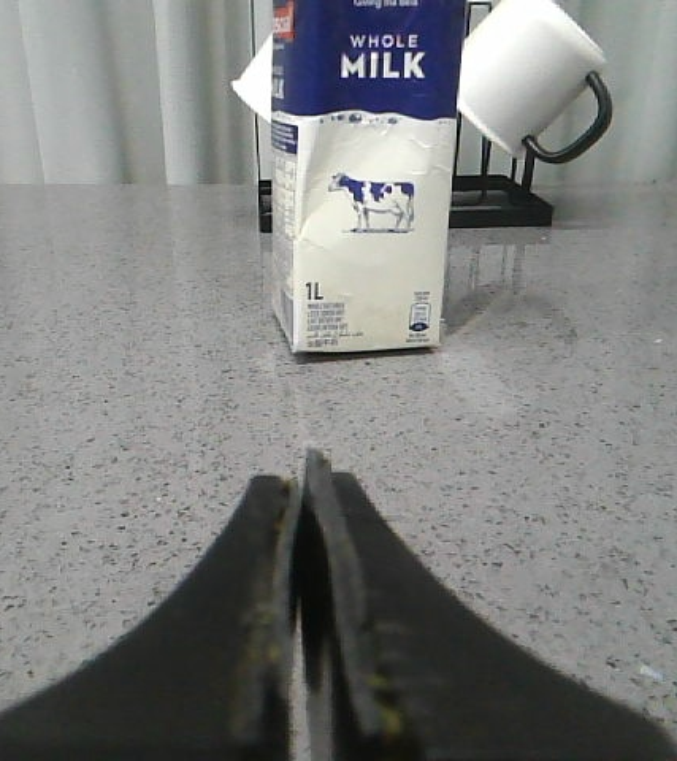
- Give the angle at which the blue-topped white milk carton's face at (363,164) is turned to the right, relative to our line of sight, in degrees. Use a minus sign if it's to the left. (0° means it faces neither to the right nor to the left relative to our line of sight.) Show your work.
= Normal (right, down, forward): (0.15, 0.38, -0.91)
Result: 11
